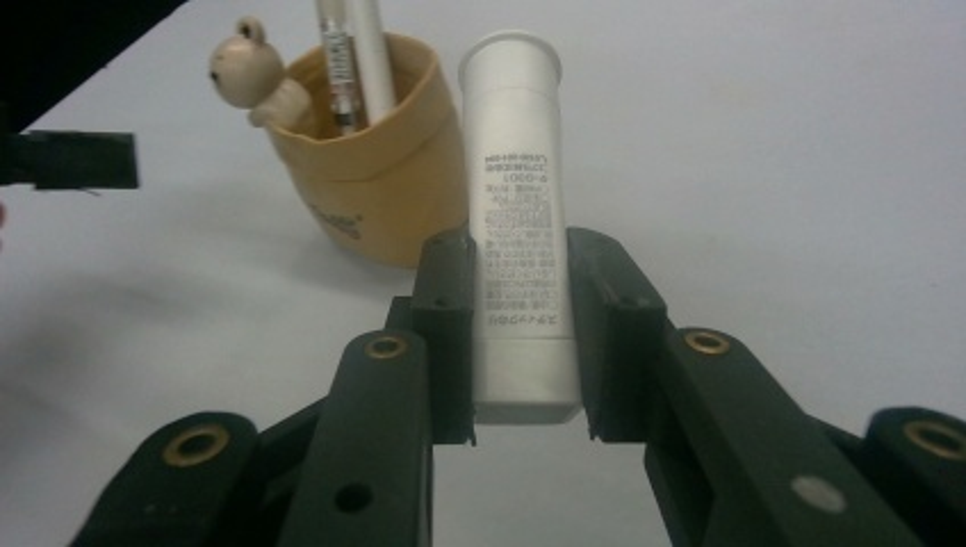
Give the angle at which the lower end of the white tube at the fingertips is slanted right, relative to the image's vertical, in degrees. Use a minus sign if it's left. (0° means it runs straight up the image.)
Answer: 3
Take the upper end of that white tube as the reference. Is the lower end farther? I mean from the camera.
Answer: no
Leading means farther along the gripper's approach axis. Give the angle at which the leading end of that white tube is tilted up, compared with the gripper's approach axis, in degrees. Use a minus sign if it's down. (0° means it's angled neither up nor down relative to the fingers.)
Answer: 45
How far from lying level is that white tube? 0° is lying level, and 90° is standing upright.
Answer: 10 deg
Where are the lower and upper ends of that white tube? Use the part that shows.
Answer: (528,423) and (510,32)
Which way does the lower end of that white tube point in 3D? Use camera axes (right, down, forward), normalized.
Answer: (0.01, 0.89, -0.45)
